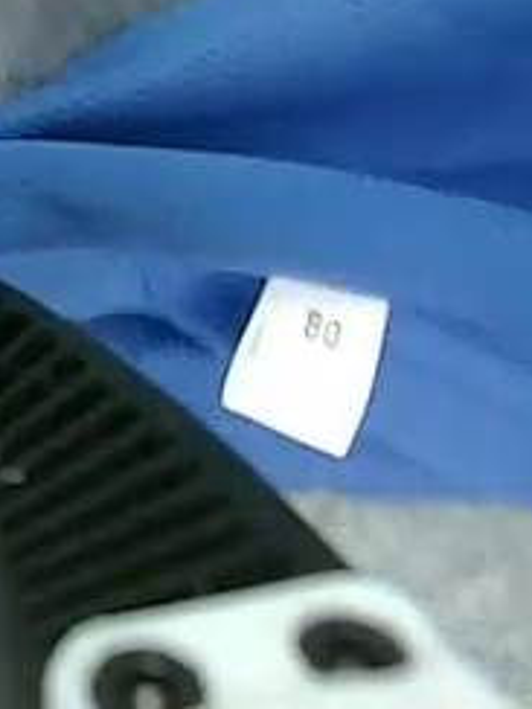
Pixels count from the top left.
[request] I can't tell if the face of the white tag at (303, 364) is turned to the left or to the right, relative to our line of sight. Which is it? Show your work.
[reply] Normal (right, down, forward): [0.22, 0.55, -0.80]
Result: Right.
